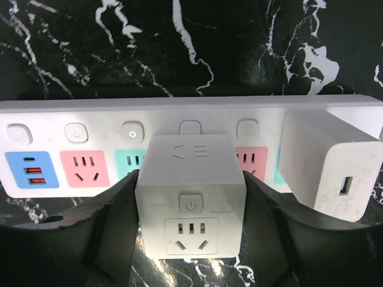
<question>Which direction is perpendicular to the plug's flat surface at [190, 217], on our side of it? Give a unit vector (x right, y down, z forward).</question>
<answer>(0.01, 0.39, -0.92)</answer>
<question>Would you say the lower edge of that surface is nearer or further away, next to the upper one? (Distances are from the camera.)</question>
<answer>Further away.</answer>
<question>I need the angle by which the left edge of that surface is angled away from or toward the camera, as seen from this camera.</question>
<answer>1° toward.</answer>
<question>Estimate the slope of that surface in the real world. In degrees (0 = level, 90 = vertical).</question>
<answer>4°.</answer>
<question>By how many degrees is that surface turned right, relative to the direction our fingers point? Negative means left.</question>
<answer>1</answer>
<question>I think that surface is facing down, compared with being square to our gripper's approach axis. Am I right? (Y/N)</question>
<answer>N</answer>
